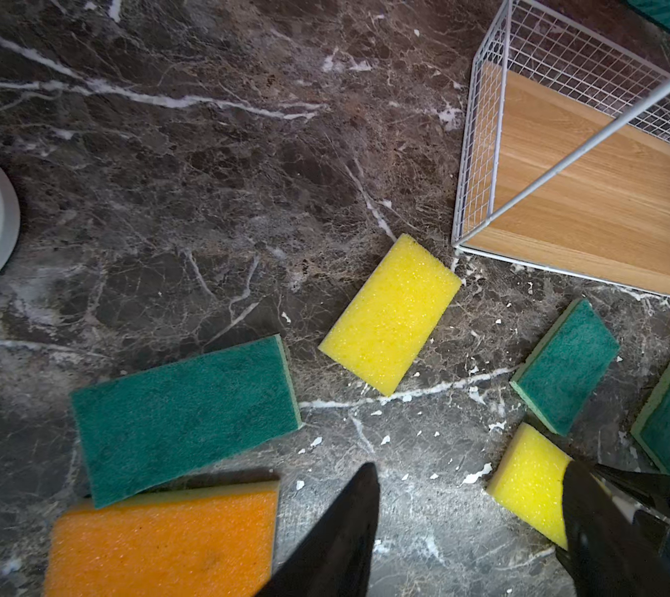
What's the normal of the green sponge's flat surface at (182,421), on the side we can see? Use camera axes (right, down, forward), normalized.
x=-0.01, y=-0.09, z=-1.00

